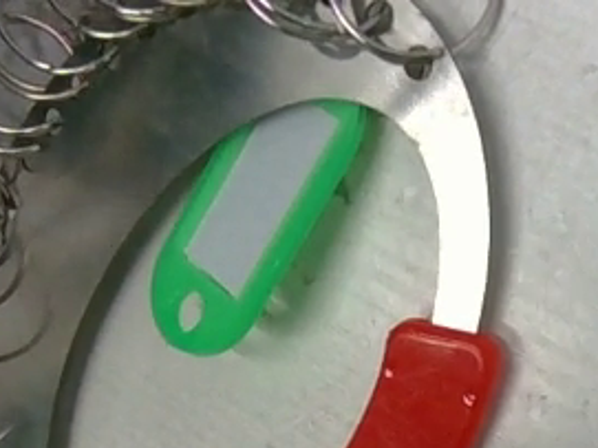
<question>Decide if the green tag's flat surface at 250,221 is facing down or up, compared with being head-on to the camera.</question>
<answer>up</answer>
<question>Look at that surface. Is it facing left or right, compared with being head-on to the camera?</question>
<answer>left</answer>
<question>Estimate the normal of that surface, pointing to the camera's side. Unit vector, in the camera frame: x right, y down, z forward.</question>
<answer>(-0.54, -0.36, -0.76)</answer>
